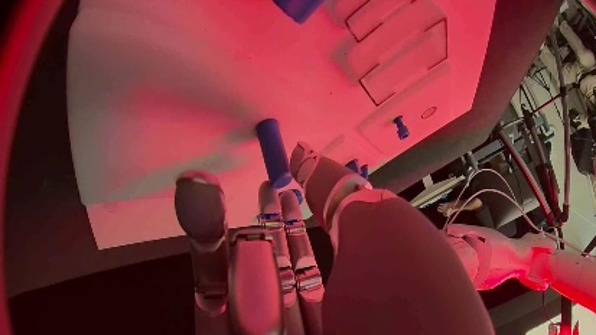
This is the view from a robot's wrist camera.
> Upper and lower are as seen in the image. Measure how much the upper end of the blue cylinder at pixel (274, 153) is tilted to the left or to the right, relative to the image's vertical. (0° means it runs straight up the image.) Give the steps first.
Ends: upper (265, 119); lower (284, 186)
Result: to the left by 16 deg
